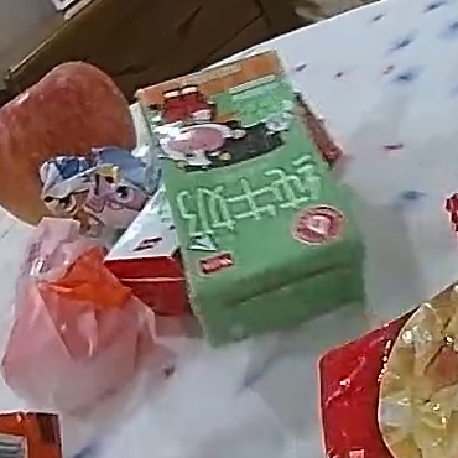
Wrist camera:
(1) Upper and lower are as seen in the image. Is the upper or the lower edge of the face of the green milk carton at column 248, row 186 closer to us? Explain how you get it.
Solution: Normal (right, down, forward): [-0.18, -0.60, -0.78]
Result: Lower
